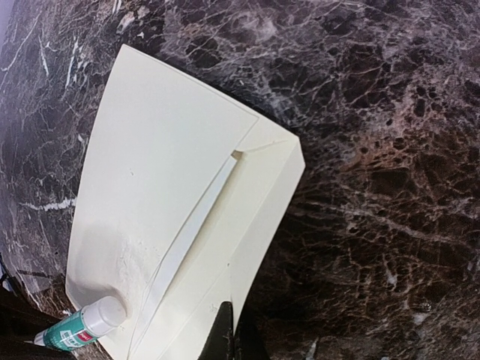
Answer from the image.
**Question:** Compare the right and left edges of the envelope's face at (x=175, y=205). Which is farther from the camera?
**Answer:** left

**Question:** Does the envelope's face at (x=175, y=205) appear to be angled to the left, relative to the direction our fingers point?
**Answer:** yes

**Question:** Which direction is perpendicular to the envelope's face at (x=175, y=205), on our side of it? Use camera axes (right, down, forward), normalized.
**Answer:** [-0.45, 0.06, -0.89]

